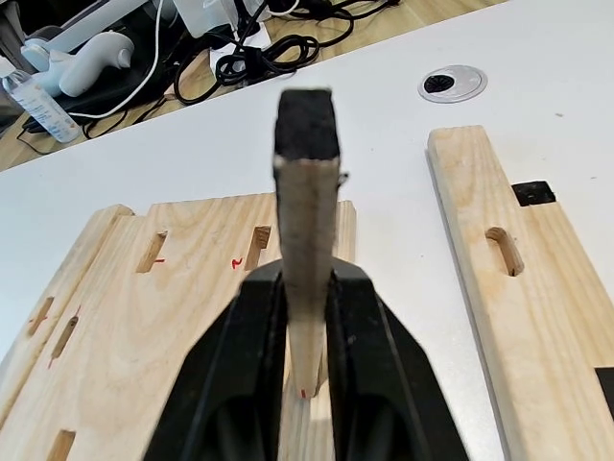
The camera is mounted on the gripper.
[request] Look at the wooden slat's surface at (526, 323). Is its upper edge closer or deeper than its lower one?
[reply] deeper
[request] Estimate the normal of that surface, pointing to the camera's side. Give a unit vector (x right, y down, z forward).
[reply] (-0.20, -0.58, -0.79)
